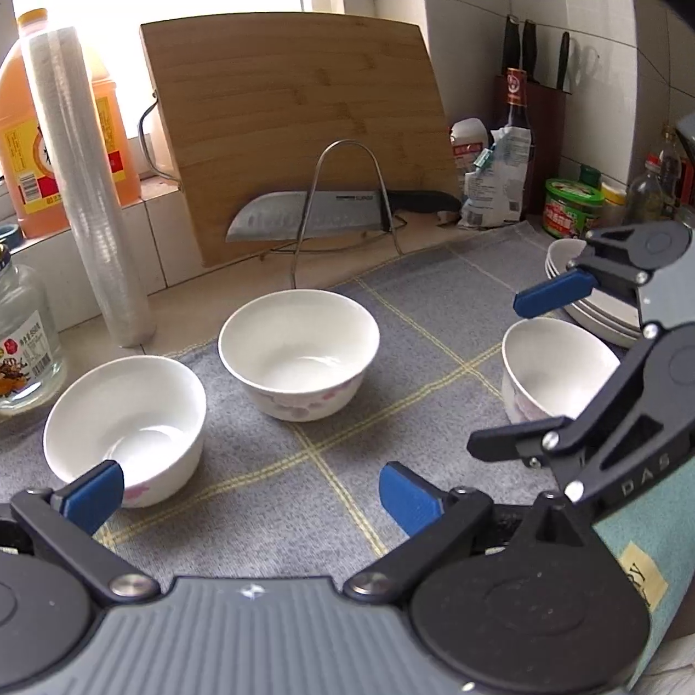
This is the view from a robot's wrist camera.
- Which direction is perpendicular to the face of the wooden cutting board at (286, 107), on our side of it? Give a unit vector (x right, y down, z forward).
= (0.57, 0.25, -0.78)
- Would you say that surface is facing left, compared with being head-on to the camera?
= no
